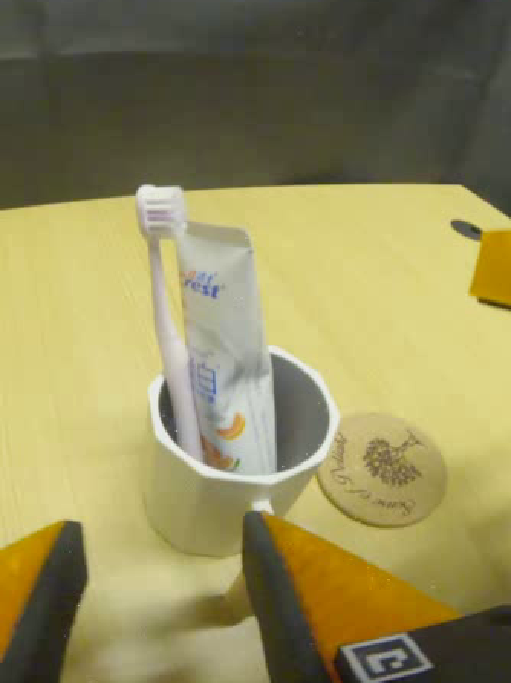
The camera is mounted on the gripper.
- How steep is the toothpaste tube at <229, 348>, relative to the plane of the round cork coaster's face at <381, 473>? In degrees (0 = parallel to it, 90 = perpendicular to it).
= 64 deg
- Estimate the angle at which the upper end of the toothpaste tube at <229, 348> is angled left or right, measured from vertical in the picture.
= Left by 8 deg
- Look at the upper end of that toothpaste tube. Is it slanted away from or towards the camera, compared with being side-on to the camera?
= Towards the camera
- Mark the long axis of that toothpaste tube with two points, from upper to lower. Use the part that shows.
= <208, 220> and <245, 476>
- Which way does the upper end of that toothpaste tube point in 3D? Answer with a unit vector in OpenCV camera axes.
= x=-0.09, y=-0.90, z=-0.43
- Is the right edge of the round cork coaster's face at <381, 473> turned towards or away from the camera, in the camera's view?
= Away from the camera
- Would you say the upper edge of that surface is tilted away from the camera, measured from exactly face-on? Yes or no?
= Yes
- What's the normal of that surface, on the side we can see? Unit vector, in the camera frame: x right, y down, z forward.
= x=0.20, y=-0.68, z=-0.70
